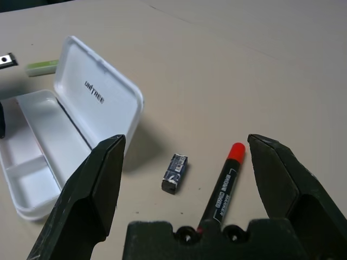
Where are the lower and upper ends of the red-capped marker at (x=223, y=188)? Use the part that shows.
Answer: (x=204, y=235) and (x=242, y=143)
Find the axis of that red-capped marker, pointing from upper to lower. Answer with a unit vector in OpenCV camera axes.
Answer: (-0.47, 0.62, -0.62)
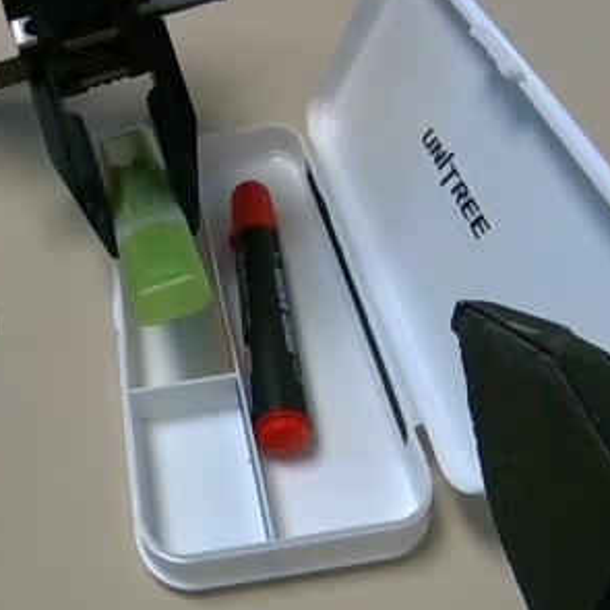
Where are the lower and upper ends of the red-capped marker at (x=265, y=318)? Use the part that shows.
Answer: (x=286, y=456) and (x=244, y=182)
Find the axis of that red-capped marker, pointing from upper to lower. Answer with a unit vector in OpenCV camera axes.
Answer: (0.14, 0.72, -0.68)
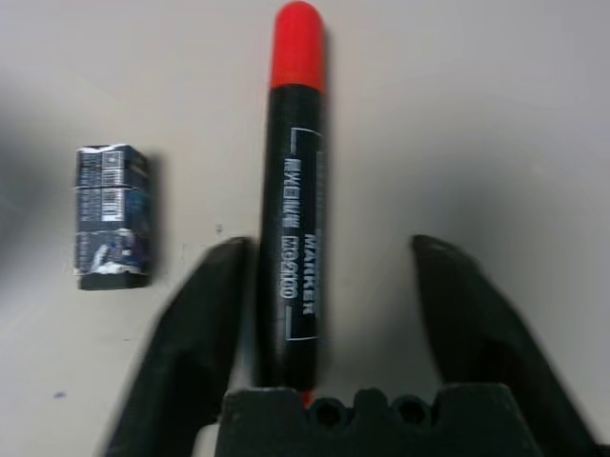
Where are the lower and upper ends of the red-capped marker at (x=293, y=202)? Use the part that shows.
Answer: (x=286, y=391) and (x=300, y=1)
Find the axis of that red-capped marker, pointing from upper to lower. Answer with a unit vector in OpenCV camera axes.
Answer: (-0.03, 0.99, -0.15)
